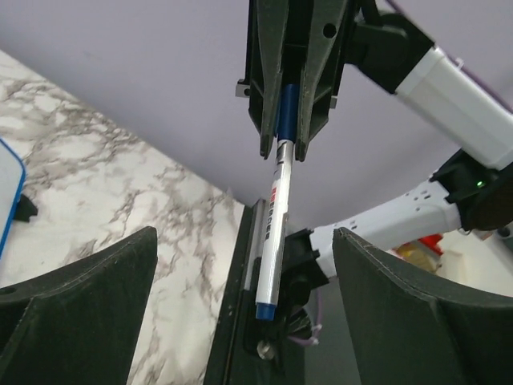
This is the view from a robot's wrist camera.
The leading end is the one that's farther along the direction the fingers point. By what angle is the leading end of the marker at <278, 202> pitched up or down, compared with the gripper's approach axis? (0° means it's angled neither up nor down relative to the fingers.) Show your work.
Ends: upper <292, 85>; lower <265, 319>
Axis, lower to upper (right, down, forward): x=0.13, y=-0.90, z=0.42
Fingers: x=0.00, y=-0.76, z=0.65
Result: Up by 15 degrees.

